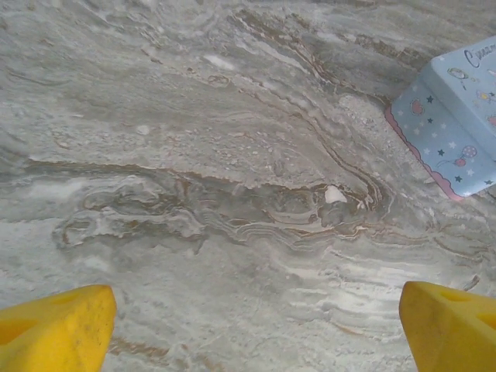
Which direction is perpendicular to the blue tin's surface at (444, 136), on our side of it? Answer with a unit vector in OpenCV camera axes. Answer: [-0.84, 0.40, -0.36]
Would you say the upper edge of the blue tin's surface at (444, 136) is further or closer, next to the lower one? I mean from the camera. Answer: closer
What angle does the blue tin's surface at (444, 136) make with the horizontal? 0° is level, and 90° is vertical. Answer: 88 degrees
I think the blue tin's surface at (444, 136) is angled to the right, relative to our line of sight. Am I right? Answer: no
